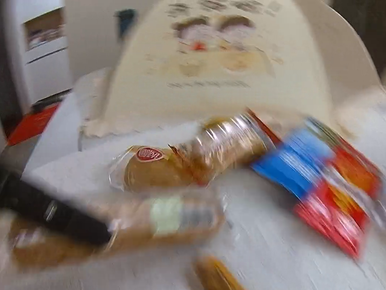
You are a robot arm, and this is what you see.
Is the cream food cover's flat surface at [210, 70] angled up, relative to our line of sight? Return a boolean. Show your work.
Normal (right, down, forward): (-0.23, -0.08, -0.97)
Result: True
